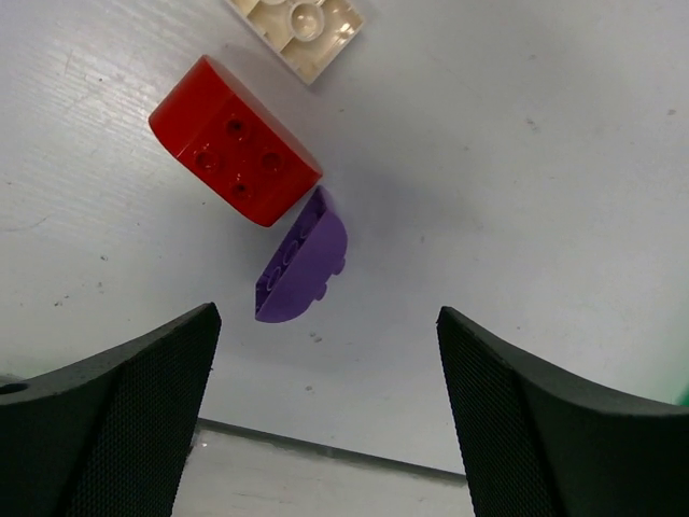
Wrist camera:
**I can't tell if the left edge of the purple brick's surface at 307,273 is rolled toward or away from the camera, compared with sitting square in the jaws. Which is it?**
toward the camera

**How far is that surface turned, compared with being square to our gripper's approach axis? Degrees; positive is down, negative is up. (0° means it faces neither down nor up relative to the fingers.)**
-22

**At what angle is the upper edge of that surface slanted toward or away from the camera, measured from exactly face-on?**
30 degrees toward the camera

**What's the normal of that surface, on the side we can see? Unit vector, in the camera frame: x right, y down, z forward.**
(0.17, 0.47, -0.87)

